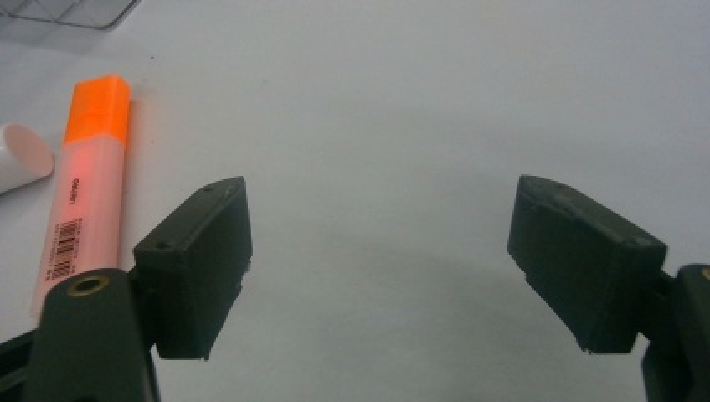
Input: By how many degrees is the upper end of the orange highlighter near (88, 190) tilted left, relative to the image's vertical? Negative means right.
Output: -11
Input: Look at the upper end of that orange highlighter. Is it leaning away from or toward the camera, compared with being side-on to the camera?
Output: away
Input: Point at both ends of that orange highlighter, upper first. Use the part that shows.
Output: (109, 74) and (65, 313)
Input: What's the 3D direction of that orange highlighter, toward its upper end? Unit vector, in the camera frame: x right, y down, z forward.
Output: (-0.19, -0.86, 0.48)
